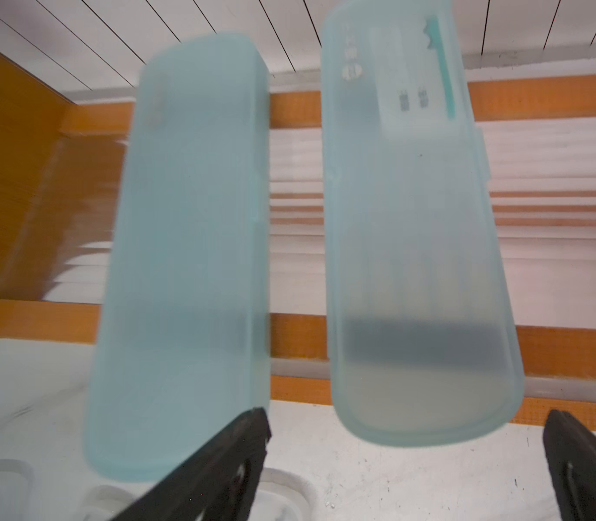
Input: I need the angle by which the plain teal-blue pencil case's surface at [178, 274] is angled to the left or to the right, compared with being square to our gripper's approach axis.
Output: to the left by 8°
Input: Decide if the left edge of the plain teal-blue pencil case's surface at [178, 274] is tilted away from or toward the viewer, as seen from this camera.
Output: away from the viewer
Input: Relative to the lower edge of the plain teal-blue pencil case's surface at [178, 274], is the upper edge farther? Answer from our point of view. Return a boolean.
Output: true
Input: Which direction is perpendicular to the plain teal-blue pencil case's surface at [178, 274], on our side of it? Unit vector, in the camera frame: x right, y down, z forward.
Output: x=-0.43, y=-0.28, z=-0.86
